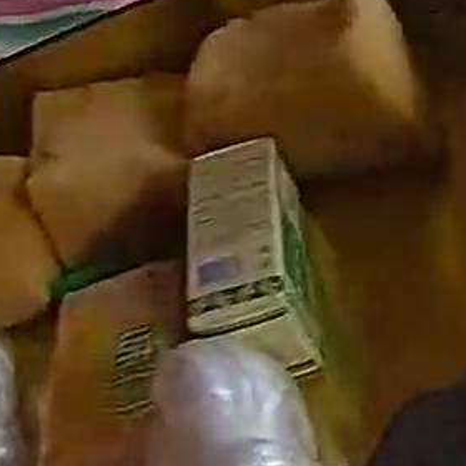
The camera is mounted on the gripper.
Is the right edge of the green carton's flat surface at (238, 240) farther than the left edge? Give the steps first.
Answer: Normal (right, down, forward): [-0.38, -0.66, -0.65]
Result: No
